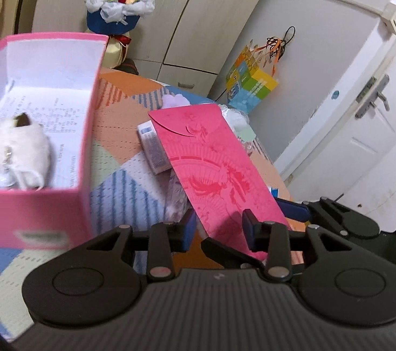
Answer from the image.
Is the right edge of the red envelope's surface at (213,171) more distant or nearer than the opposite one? more distant
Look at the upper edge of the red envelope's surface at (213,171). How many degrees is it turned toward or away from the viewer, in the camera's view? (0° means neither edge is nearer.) away by 27°
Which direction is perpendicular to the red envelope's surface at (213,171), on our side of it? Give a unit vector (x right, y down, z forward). x=0.31, y=-0.41, z=-0.86
